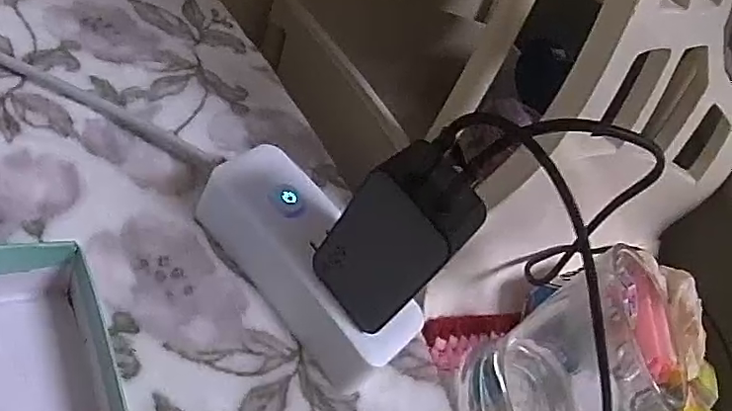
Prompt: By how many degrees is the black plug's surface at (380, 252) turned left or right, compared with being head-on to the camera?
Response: 35 degrees left

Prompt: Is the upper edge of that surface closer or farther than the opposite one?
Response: Closer

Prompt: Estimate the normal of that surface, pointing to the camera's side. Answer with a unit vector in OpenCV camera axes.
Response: [-0.53, 0.38, -0.76]

